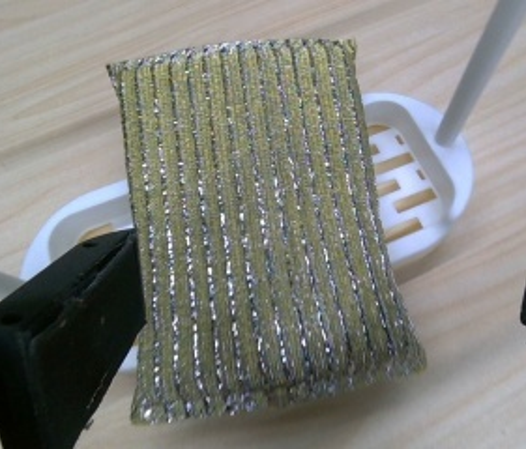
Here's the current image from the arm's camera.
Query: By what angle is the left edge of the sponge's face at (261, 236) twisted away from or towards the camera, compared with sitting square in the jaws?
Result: 0 degrees
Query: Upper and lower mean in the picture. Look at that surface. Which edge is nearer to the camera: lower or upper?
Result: lower
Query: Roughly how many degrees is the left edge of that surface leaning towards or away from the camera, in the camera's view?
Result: away by 5 degrees
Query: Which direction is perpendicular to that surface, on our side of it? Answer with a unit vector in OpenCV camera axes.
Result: x=-0.08, y=-0.27, z=-0.96
